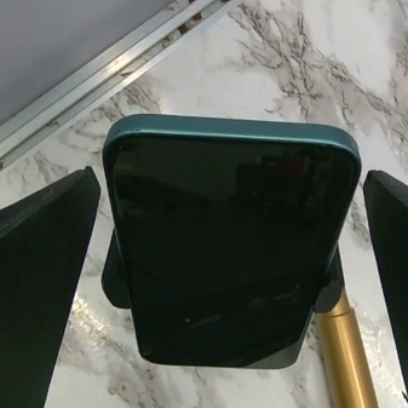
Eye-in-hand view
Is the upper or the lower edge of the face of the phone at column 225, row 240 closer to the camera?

upper

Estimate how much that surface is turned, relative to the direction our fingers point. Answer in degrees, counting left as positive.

1

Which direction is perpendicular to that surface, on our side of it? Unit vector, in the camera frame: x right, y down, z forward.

x=-0.08, y=0.77, z=-0.64

